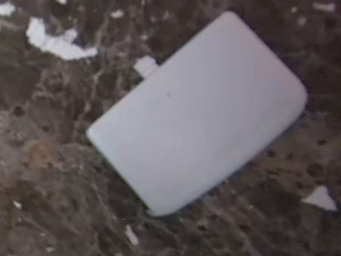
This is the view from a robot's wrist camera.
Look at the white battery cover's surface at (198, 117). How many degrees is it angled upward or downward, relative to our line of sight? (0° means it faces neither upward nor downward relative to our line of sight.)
up by 2°
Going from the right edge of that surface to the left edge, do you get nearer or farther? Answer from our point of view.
nearer
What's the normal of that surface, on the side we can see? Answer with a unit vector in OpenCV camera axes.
(0.37, -0.01, -0.93)
